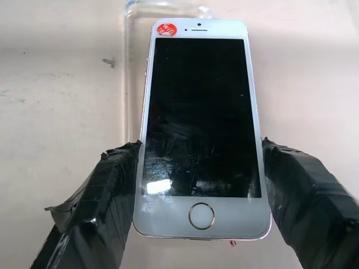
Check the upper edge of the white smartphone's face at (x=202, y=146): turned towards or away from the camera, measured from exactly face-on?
Away from the camera.
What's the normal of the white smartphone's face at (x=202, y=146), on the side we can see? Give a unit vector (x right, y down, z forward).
(0.00, -0.39, -0.92)
